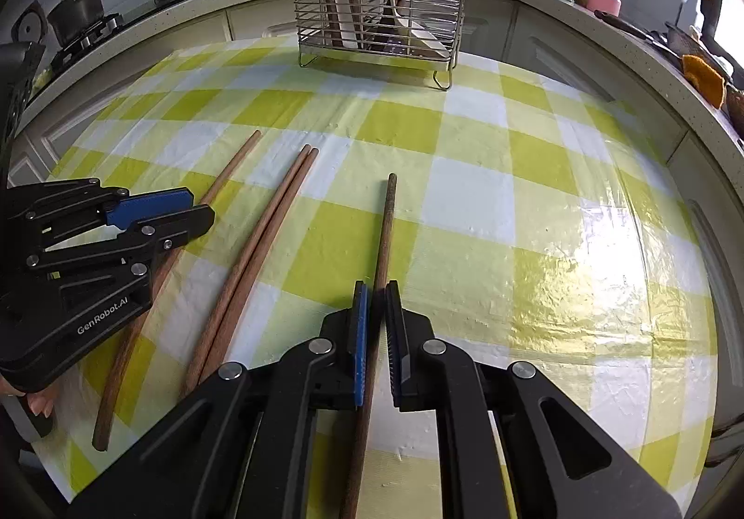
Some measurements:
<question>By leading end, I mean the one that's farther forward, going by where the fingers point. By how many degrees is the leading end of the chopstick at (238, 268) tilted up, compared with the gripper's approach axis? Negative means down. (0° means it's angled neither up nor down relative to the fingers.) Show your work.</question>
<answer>Ends: upper (309, 145); lower (184, 397)
Axis, lower to upper (right, down, forward): [0.27, -0.86, 0.44]
Fingers: [0.01, -0.38, 0.92]
Result: 40</answer>
